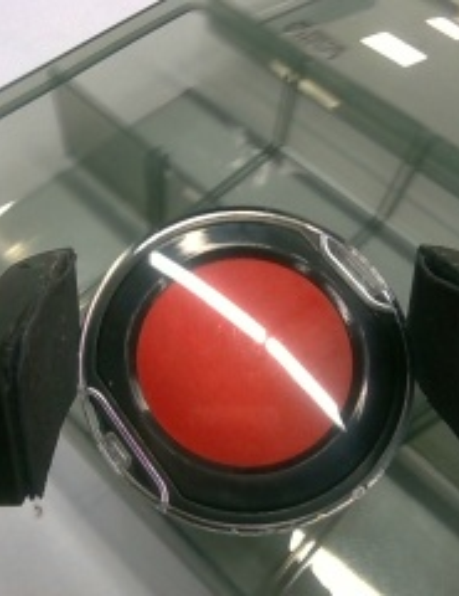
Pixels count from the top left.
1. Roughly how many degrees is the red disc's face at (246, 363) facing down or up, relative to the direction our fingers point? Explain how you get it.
Normal (right, down, forward): [0.01, -0.34, -0.94]
Fingers: [-0.05, -0.31, 0.95]
Result: Up by 38 degrees.
